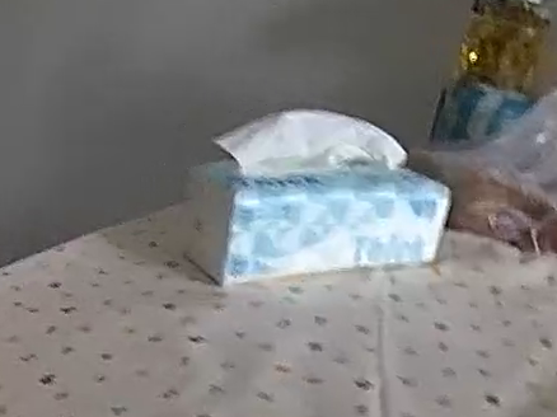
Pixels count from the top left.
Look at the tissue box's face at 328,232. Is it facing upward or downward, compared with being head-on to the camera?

Down.

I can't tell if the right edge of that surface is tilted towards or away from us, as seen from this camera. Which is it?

Away.

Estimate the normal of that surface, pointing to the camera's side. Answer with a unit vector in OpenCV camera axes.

[0.39, 0.25, -0.89]

